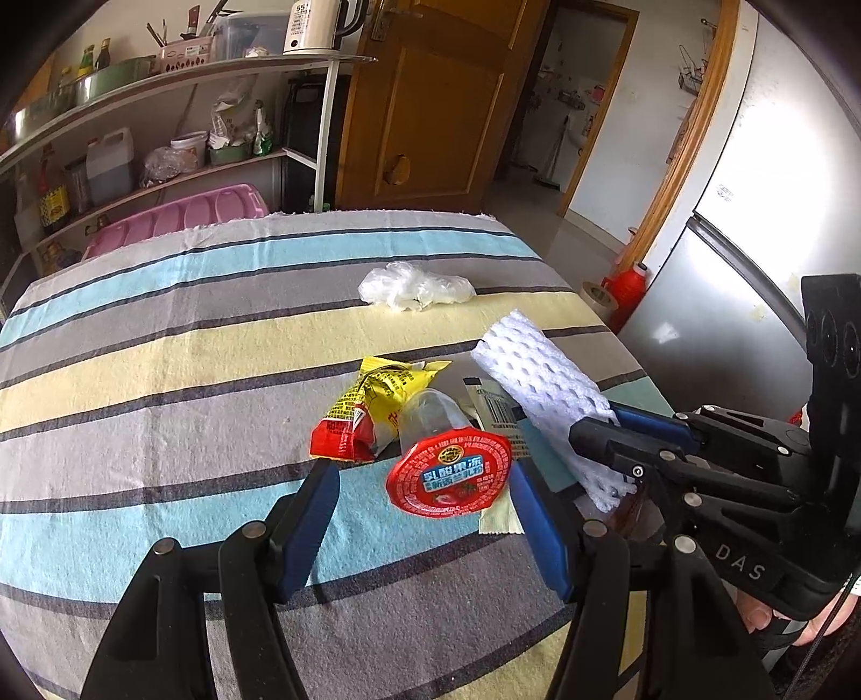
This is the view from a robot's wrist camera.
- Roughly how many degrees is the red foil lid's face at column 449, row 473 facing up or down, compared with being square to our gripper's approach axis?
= down by 8 degrees
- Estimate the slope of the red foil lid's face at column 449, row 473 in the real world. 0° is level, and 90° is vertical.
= 62 degrees
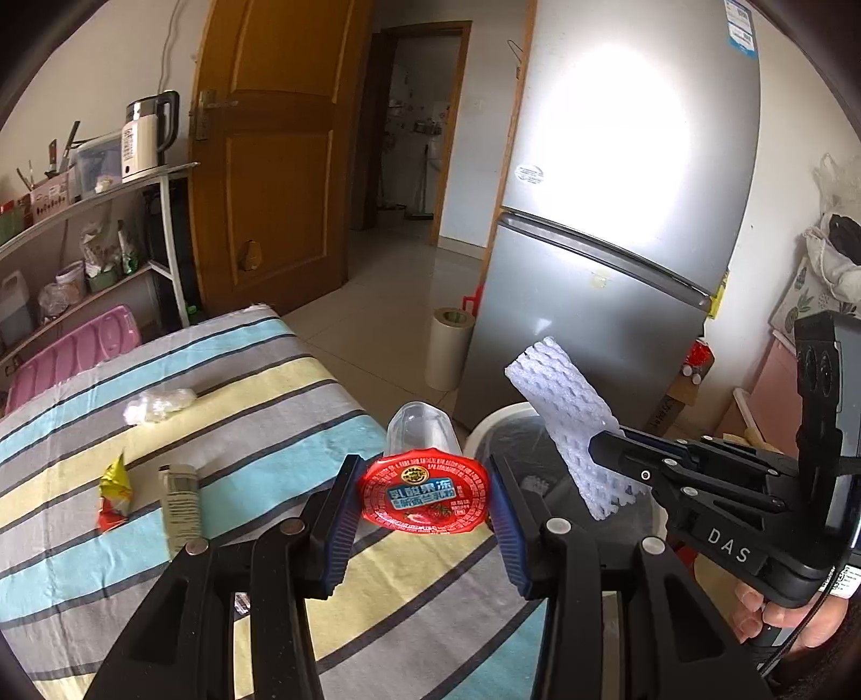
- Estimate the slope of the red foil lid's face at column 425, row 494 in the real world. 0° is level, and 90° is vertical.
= 66 degrees
